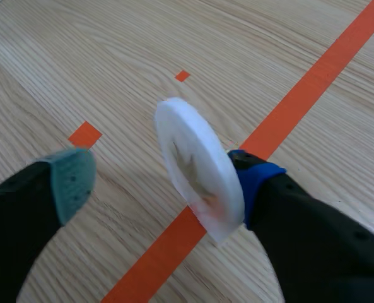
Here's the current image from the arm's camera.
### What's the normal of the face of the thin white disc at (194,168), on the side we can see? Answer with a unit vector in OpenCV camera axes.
x=-0.81, y=0.47, z=-0.35

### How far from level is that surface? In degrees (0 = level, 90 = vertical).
80 deg

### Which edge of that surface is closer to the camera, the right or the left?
right

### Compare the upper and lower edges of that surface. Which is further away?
lower

